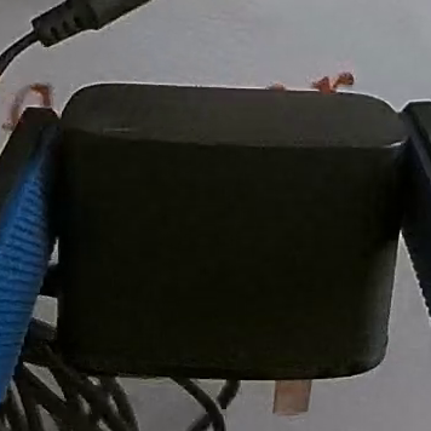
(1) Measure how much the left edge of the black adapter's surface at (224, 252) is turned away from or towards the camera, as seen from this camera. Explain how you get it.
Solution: Normal (right, down, forward): [-0.01, 0.26, -0.97]
Result: 0 degrees
